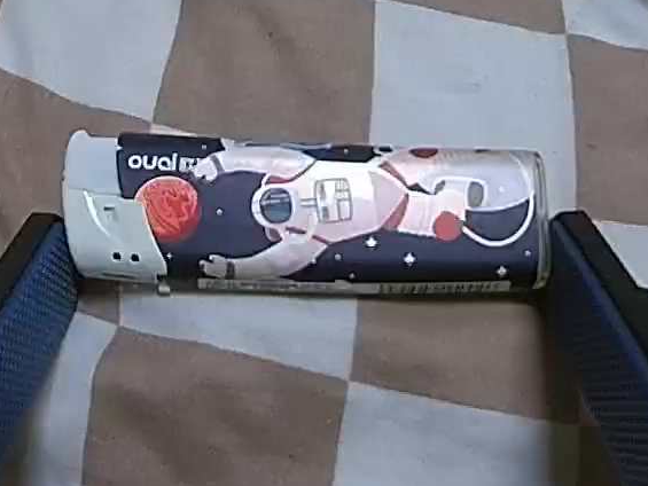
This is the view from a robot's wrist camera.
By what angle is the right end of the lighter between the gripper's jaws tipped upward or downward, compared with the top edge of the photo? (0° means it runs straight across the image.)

down by 4 degrees

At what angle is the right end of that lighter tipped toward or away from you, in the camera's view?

away by 1 degree

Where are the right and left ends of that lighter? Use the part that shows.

(551, 232) and (61, 197)

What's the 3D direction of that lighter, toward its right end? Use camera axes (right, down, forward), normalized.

[1.00, 0.07, 0.04]

